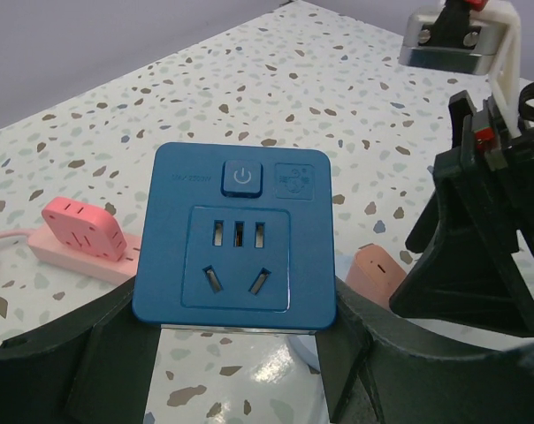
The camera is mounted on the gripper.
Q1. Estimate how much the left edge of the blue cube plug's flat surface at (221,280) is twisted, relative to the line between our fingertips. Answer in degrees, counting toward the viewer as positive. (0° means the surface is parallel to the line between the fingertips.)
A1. 1

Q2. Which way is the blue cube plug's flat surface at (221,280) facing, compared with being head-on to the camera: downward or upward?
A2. Up

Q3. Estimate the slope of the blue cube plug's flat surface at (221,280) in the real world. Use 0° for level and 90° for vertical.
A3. 18 degrees

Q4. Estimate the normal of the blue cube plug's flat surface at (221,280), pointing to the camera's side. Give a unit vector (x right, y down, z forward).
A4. [0.06, -0.37, -0.93]

